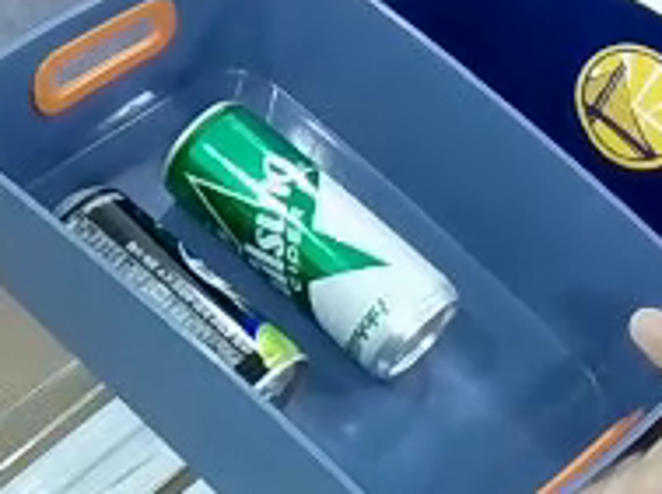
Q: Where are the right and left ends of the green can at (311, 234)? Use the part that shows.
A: (431, 345) and (189, 126)
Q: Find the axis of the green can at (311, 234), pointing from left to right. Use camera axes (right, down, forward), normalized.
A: (0.70, 0.65, -0.31)
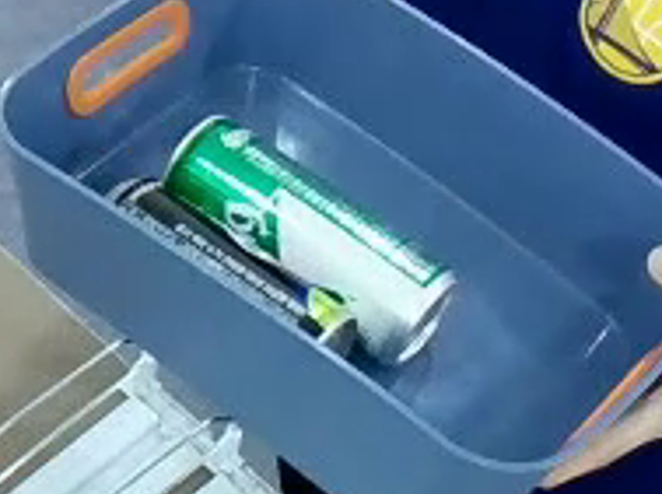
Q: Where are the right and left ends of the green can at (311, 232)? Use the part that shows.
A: (441, 325) and (179, 144)
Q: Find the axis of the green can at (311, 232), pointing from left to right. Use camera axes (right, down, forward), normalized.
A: (0.80, 0.56, -0.22)
